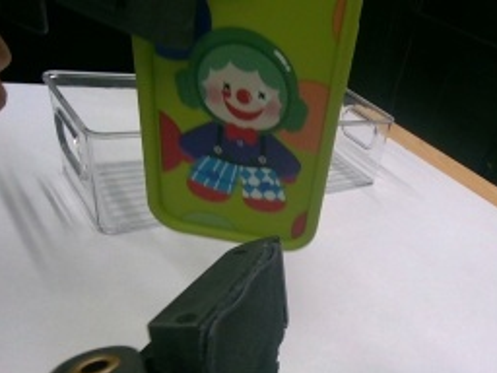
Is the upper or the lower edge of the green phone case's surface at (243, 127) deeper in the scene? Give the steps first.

Normal (right, down, forward): x=-0.24, y=0.52, z=-0.82
Result: lower

